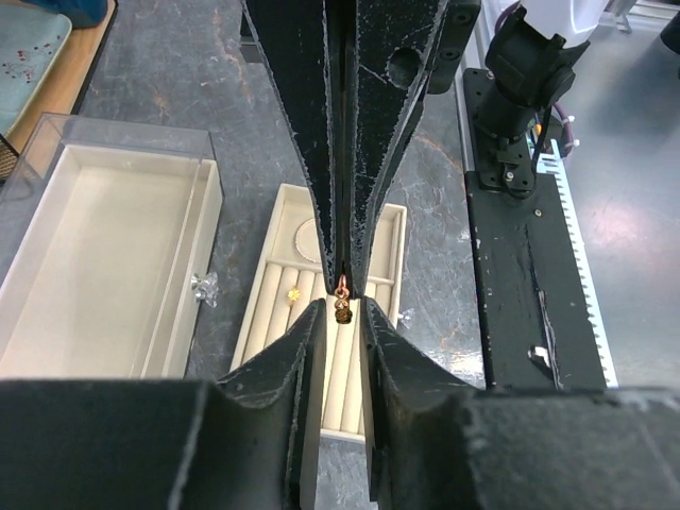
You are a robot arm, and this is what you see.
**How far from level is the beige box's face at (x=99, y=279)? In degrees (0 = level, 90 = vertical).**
1 degree.

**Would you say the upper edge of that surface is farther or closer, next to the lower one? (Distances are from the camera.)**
Farther.

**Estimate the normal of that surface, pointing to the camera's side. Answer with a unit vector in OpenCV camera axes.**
(0.12, -0.43, -0.89)

